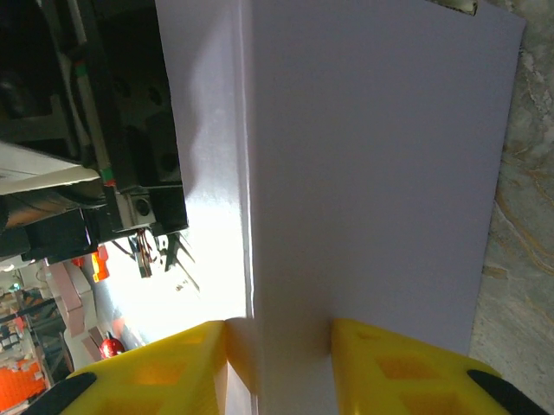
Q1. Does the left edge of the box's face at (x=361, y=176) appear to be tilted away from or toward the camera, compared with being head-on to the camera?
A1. toward the camera

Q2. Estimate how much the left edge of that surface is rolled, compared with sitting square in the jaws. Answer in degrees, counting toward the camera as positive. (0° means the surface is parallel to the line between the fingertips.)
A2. 38

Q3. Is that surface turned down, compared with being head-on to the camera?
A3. yes

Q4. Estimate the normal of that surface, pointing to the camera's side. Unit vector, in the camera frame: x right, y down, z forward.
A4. (0.62, 0.20, -0.76)

